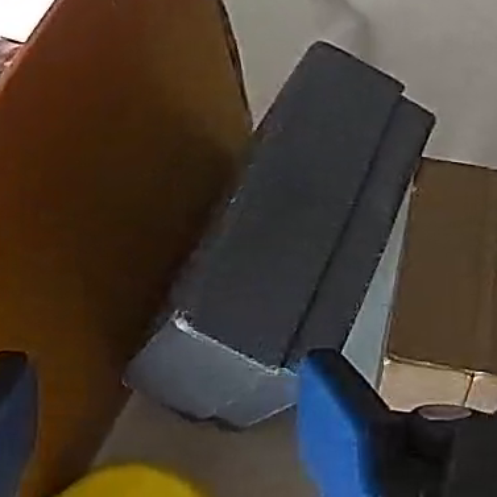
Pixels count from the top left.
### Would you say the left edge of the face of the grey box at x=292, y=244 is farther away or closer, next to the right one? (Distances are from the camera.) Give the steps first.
Normal (right, down, forward): x=0.25, y=-0.32, z=-0.91
Result: closer

